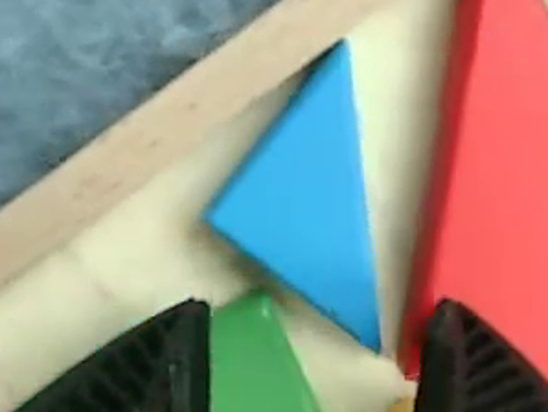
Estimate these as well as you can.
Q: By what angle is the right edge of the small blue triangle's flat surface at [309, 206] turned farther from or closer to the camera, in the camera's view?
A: farther by 8°
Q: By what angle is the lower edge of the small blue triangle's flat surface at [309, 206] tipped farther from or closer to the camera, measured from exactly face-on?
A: farther by 8°
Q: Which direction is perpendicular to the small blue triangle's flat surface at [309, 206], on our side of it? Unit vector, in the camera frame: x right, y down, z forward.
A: [0.09, 0.13, -0.99]
